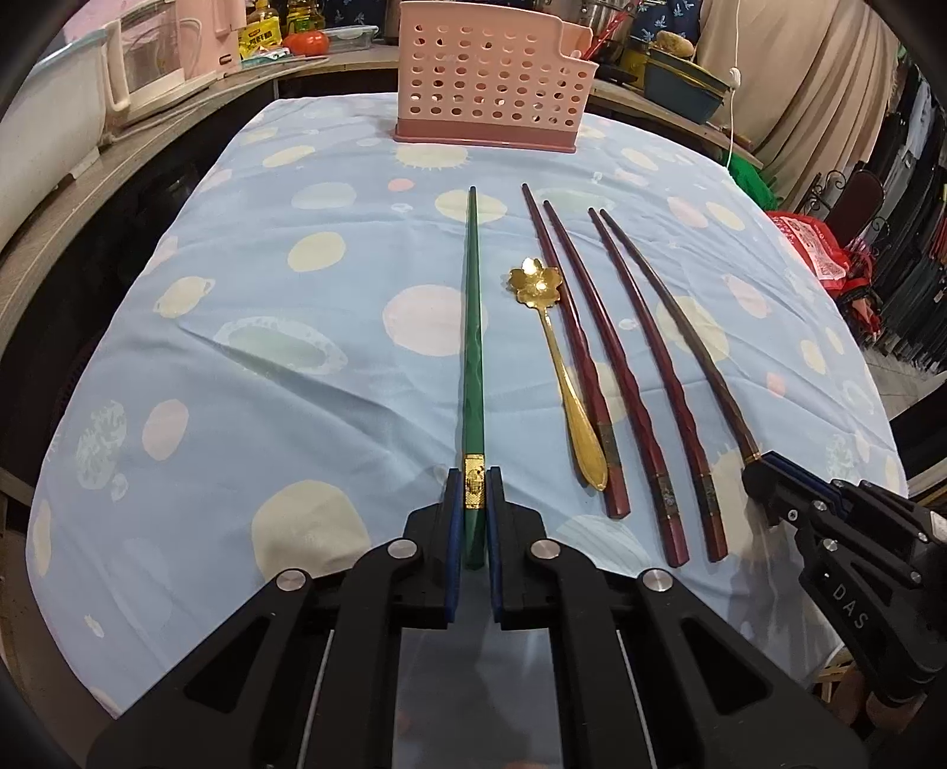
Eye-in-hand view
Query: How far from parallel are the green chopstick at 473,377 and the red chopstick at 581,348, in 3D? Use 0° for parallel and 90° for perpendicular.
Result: 5°
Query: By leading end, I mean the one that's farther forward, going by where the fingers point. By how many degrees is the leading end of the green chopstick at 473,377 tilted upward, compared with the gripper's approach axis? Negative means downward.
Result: 42
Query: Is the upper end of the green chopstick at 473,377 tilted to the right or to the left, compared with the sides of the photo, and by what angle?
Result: 1° left
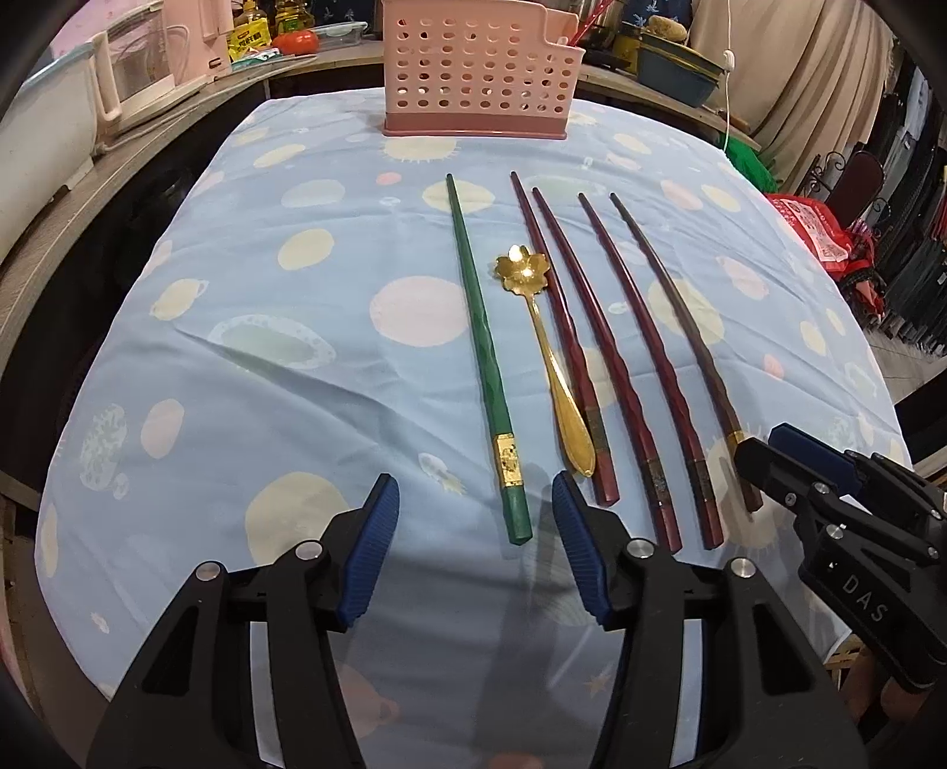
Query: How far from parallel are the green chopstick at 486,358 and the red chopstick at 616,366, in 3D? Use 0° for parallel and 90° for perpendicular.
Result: 1°
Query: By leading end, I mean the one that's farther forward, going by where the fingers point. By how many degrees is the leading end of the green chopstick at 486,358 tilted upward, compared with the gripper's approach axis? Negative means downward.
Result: 44
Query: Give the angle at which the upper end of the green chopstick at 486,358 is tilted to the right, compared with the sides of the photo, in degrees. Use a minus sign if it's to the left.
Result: -11
